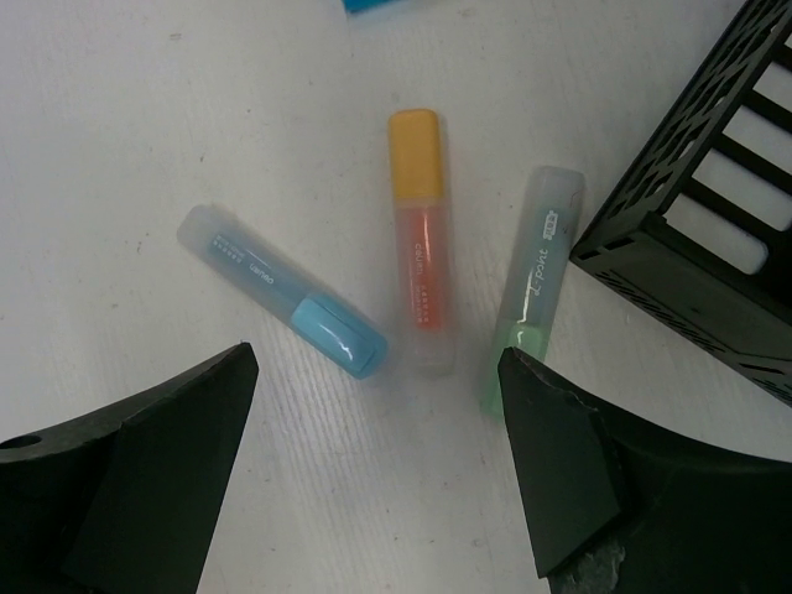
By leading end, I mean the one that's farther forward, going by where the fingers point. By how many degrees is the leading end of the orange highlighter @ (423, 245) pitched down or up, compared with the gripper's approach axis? 42° up
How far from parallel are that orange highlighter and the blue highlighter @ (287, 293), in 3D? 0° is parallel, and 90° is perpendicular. 50°
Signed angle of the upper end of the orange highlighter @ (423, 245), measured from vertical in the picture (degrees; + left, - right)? 4
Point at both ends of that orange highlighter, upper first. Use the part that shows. (413, 109) and (433, 373)
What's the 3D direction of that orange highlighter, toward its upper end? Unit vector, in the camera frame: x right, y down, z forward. (-0.08, -1.00, -0.04)
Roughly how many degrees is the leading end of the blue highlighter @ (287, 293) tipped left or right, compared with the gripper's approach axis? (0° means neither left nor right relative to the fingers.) 56° left
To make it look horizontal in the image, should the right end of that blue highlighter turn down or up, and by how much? turn it 38° up
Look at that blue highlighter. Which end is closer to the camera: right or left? the right end
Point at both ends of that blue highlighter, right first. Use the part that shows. (380, 364) and (187, 215)
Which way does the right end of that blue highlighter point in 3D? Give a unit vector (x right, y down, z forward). (0.80, 0.58, -0.17)
